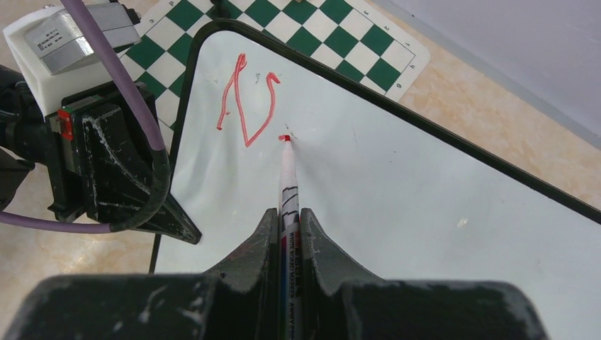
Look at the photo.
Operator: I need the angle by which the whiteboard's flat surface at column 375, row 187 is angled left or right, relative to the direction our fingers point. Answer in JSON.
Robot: {"direction": "left", "degrees": 18}
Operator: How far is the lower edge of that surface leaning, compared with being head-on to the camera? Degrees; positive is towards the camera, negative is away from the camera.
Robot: -33
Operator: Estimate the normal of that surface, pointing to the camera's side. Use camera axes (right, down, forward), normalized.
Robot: x=-0.29, y=0.49, z=-0.82
